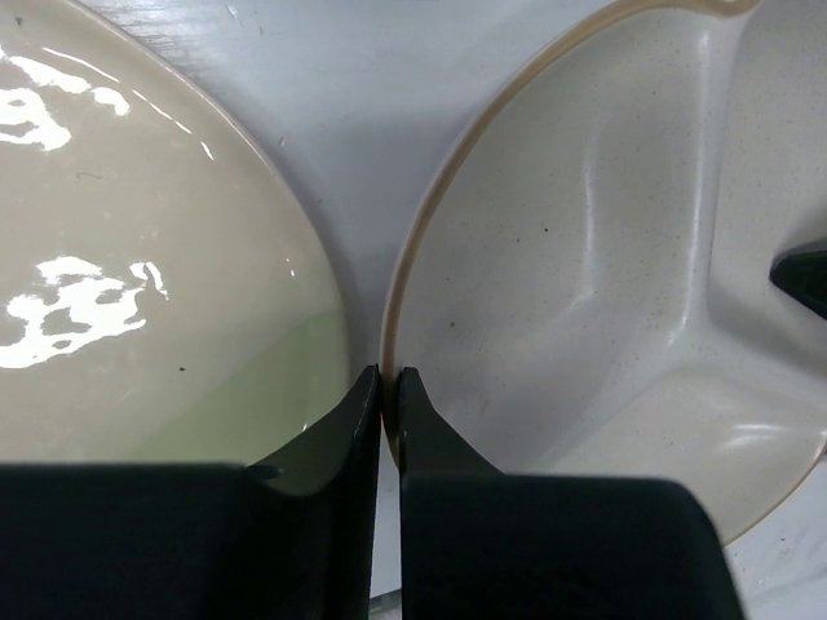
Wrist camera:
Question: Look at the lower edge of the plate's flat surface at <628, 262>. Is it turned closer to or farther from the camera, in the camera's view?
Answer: farther

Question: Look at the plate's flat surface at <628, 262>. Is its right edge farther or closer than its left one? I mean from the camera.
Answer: farther

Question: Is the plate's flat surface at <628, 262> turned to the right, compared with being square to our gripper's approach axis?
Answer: yes

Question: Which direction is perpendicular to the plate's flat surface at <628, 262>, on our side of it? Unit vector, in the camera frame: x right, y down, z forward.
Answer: [0.25, 0.30, -0.92]

